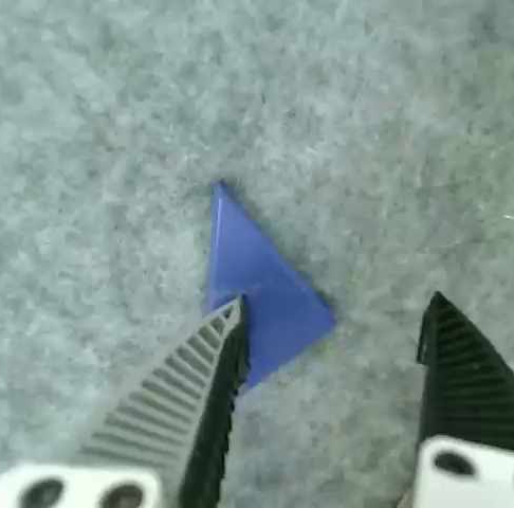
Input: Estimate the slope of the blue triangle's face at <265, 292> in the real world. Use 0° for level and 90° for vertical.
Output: 3 deg
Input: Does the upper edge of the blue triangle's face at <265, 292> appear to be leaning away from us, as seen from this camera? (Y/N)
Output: N
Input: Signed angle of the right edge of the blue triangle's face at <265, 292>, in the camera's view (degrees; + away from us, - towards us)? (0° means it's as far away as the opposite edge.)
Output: 2
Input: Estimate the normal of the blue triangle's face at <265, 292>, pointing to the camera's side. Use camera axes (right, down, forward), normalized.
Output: x=0.01, y=0.34, z=-0.94
